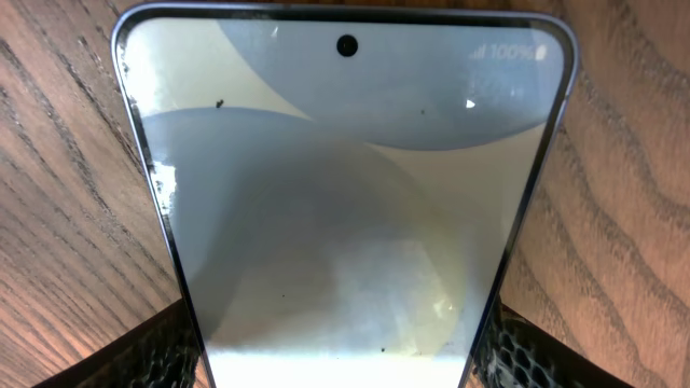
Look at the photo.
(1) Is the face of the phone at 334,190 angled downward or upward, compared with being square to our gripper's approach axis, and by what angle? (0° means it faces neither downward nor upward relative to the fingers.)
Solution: down by 4°
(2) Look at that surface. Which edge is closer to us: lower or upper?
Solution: upper
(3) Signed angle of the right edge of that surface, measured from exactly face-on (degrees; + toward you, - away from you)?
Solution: 2
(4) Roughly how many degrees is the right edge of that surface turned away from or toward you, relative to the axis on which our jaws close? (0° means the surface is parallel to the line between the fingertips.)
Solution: 0°
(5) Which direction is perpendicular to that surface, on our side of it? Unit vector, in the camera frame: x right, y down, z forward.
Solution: x=-0.01, y=0.50, z=-0.87
